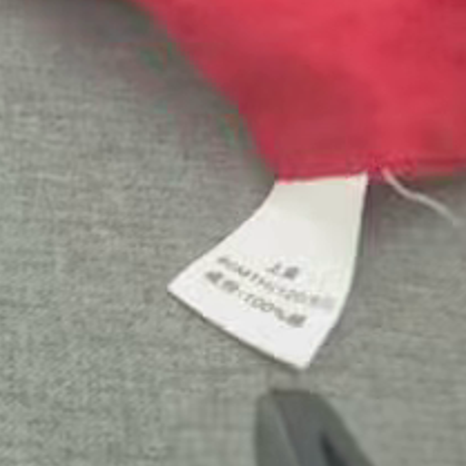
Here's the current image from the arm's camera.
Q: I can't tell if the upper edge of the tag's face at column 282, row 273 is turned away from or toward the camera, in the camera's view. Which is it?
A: Away.
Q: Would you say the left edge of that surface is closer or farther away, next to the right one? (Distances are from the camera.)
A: Closer.
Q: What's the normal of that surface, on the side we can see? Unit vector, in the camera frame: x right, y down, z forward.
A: [0.21, -0.64, -0.74]
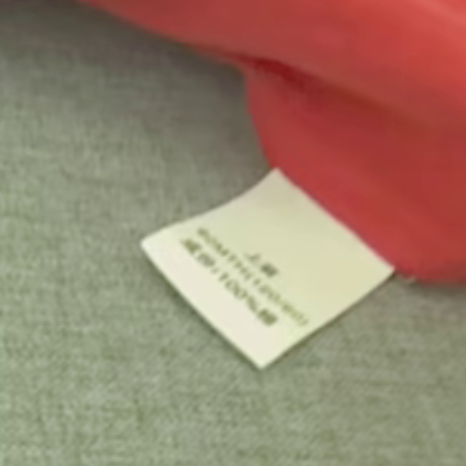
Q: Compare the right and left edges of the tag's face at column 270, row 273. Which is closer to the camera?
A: Left.
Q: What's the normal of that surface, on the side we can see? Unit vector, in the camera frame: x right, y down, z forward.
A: [0.29, -0.69, -0.66]
